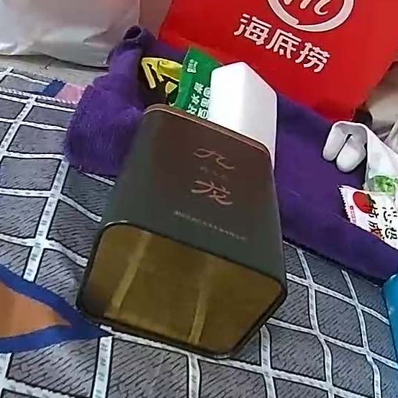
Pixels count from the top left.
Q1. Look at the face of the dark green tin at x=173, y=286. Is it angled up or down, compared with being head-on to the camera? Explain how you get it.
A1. Normal (right, down, forward): x=-0.06, y=0.56, z=-0.83
Result: down

